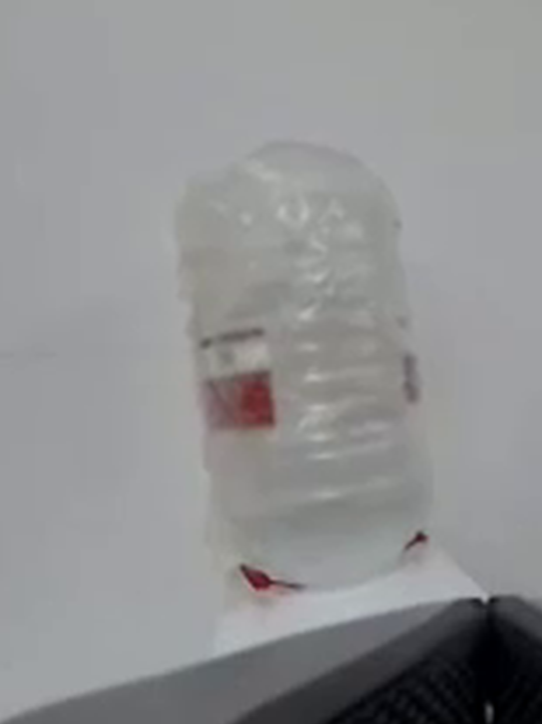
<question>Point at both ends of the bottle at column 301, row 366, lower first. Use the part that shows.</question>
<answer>column 342, row 585 and column 272, row 144</answer>
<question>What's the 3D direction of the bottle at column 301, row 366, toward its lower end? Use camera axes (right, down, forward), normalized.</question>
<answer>x=0.15, y=0.99, z=0.00</answer>
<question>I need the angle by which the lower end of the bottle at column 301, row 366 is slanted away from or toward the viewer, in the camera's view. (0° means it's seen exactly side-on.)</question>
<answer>1° away from the viewer</answer>
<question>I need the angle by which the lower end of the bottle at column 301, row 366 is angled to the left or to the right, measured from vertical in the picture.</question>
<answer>9° to the right</answer>
